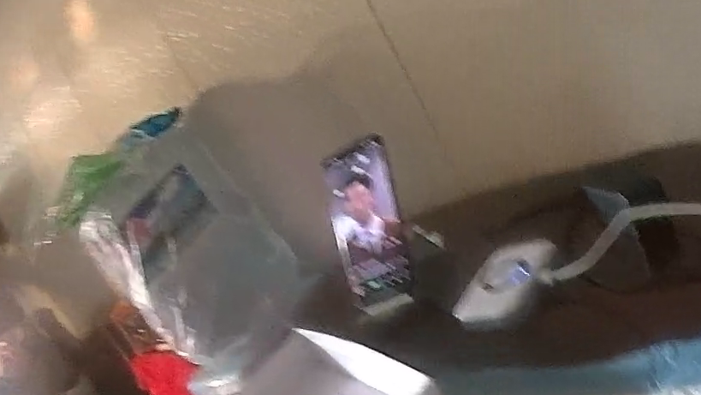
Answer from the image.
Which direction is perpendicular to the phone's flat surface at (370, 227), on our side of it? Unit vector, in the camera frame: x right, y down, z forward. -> [-0.62, -0.01, -0.78]
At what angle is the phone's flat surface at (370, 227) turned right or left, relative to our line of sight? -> 36° left.
